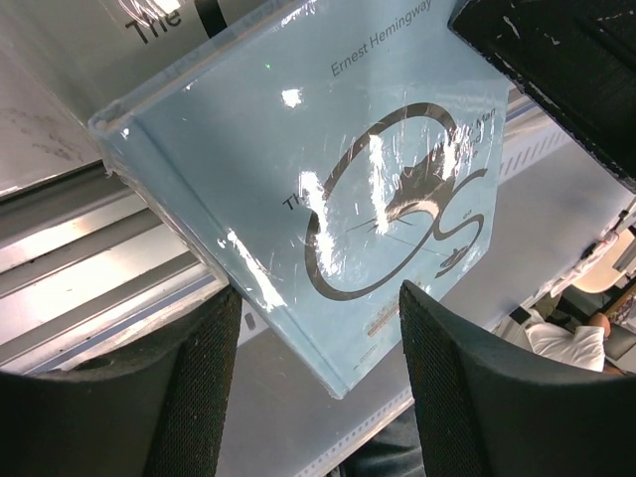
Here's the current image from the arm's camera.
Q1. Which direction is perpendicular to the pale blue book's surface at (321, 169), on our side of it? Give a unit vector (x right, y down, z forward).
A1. (0.60, 0.49, -0.63)

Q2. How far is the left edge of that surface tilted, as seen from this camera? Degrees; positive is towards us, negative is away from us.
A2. 41

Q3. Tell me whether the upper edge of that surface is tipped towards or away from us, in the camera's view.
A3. towards

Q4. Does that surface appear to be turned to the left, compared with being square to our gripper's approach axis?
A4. no

